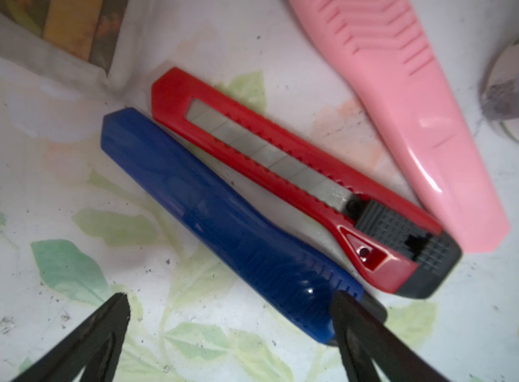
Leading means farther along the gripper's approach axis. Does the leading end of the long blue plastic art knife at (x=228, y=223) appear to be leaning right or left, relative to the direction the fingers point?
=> Left.
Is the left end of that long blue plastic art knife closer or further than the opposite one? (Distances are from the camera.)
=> Closer.
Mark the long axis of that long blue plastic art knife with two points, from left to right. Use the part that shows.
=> (x=105, y=117) and (x=369, y=346)
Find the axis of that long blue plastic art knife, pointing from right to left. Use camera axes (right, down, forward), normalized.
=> [-0.77, -0.63, -0.11]
